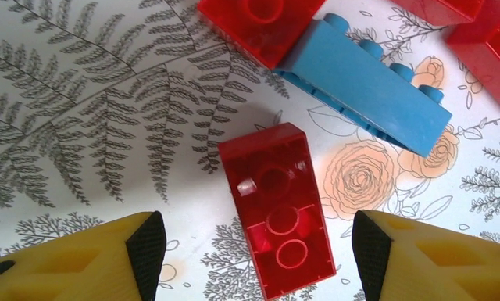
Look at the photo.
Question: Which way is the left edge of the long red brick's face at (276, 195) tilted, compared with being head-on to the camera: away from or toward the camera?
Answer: toward

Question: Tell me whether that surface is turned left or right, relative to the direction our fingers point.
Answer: right

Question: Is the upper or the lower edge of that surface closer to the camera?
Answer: upper

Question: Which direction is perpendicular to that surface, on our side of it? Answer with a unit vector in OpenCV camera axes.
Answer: [0.21, 0.30, -0.93]

